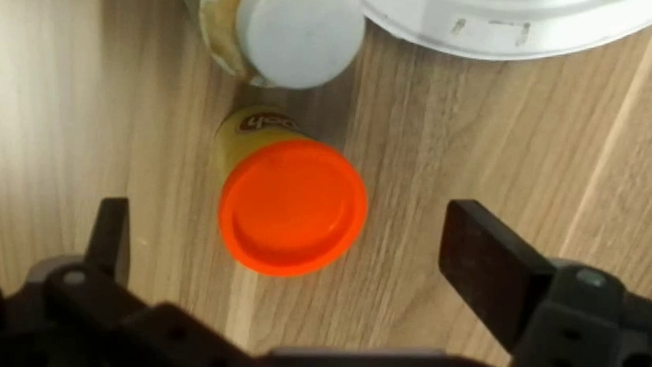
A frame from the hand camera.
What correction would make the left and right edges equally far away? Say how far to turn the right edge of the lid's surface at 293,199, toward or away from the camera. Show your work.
Normal (right, down, forward): (0.26, 0.57, -0.78)
Result: turn it toward the camera by 16 deg
